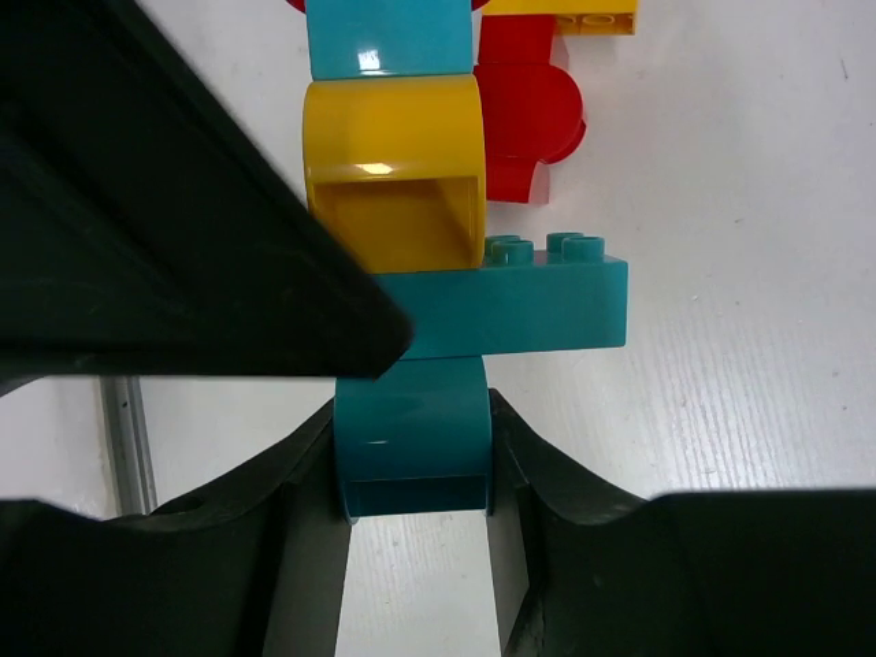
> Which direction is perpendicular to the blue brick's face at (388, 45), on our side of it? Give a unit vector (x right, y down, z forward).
[0.04, 0.19, -0.98]
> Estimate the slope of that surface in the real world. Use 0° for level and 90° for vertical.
24°
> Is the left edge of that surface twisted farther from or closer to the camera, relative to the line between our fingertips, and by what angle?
3° closer to the camera
